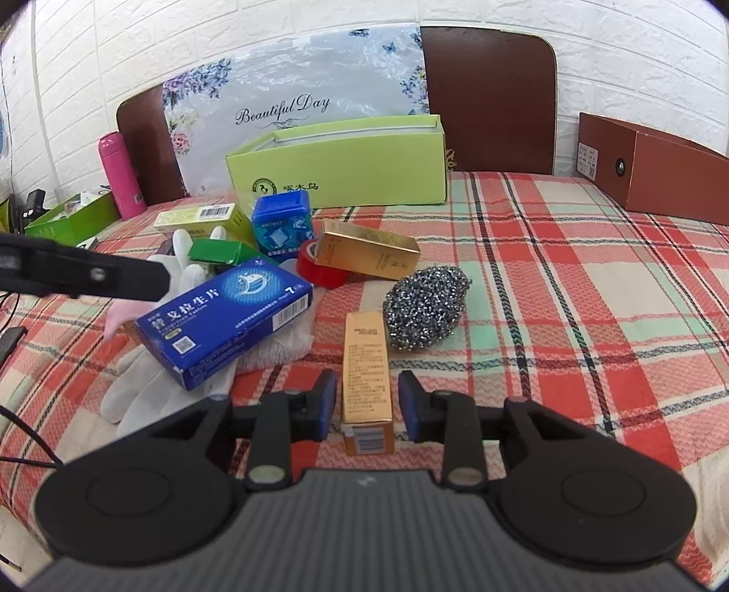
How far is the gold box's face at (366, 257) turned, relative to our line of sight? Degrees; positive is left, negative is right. -10
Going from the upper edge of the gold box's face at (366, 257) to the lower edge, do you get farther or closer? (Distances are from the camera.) Farther.
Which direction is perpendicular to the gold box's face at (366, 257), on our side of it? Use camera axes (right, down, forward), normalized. [0.15, 0.59, -0.80]
